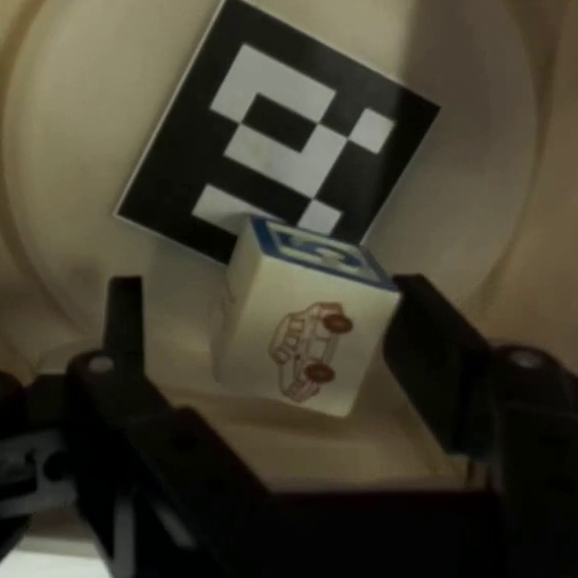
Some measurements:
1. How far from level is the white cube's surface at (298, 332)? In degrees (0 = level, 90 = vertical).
3 degrees
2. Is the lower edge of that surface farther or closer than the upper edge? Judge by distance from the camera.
farther
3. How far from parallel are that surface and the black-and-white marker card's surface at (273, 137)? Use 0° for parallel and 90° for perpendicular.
7 degrees
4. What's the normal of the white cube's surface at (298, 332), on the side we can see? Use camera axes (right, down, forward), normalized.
(0.10, 0.39, -0.91)
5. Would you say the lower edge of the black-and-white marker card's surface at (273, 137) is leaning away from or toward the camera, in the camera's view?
away from the camera
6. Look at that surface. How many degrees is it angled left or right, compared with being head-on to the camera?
12 degrees right
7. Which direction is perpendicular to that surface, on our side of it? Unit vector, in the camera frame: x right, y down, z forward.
(0.22, 0.40, -0.89)
